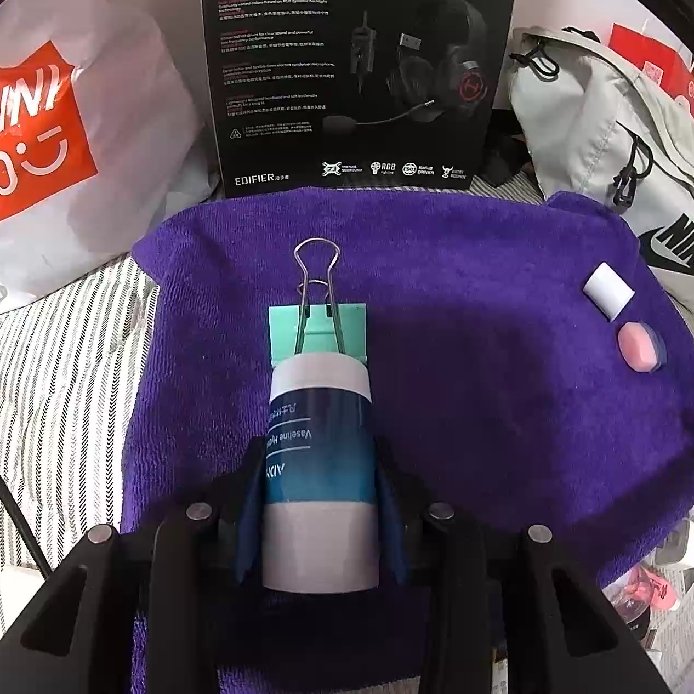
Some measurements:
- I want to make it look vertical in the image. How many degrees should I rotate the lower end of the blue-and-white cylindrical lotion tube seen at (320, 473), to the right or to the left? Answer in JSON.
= {"turn": "left", "degrees": 1}
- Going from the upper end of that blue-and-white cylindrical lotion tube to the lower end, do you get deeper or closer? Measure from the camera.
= closer
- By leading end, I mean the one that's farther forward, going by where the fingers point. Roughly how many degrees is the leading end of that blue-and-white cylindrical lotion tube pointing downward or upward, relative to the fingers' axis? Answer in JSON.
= {"direction": "up", "degrees": 44}
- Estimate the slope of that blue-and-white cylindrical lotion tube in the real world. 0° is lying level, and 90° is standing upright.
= 1 deg
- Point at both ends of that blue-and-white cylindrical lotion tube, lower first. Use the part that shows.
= (323, 593) and (317, 352)
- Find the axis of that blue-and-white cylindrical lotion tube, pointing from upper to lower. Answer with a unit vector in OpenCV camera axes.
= x=0.06, y=0.84, z=-0.54
